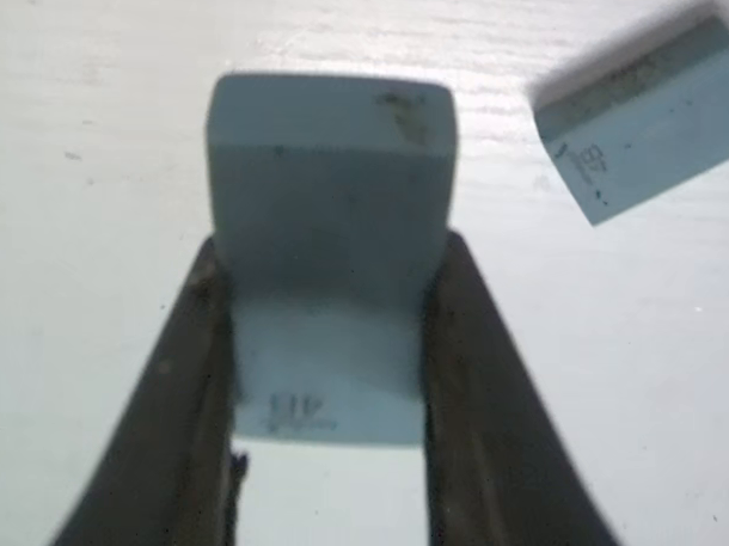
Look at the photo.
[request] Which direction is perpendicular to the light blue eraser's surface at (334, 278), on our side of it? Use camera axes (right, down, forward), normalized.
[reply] (0.03, 0.79, -0.62)
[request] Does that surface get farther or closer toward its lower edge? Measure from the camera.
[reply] Farther.
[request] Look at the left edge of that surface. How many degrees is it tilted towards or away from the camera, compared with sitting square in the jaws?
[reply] 0 degrees.
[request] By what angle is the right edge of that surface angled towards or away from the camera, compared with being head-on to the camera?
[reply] 0 degrees.
